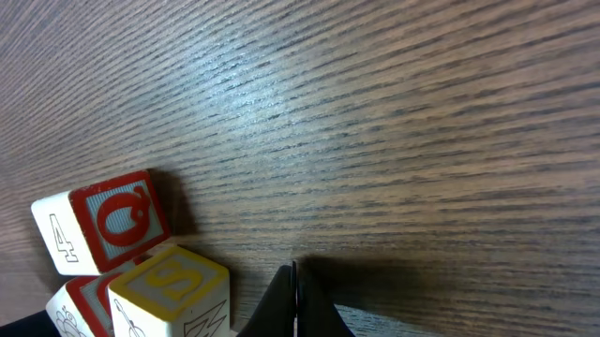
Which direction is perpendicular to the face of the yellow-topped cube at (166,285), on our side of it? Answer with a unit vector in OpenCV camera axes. [0.15, -0.92, -0.37]
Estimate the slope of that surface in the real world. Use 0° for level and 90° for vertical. 89 degrees
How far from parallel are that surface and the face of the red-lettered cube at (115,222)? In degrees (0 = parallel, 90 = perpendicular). 62 degrees
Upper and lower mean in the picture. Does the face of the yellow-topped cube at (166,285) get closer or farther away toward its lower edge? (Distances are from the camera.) closer
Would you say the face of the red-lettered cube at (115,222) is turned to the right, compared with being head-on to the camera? yes
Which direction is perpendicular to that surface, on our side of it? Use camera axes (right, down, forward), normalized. [0.84, -0.17, -0.51]
